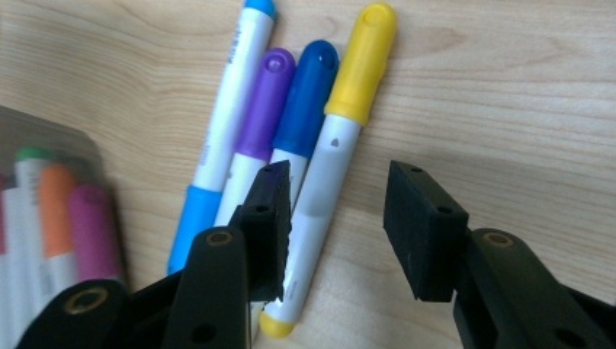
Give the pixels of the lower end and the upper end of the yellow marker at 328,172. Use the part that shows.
277,338 and 379,1

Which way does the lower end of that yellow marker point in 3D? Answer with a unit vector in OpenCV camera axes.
[-0.29, 0.96, 0.03]

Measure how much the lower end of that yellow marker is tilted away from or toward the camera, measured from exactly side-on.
0°

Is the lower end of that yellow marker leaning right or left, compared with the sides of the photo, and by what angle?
left by 17°

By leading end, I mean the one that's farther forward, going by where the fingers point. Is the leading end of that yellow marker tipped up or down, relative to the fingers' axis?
up

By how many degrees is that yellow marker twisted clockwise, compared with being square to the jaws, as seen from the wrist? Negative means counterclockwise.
17

